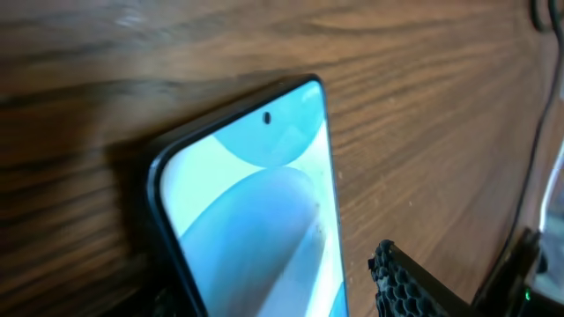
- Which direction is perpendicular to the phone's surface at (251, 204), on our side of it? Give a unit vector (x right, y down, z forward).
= (0.68, 0.13, -0.72)
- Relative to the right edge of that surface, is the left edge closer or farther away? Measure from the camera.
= Closer.
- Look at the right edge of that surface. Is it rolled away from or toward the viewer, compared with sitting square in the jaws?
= Away.
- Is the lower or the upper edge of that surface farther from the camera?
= Lower.
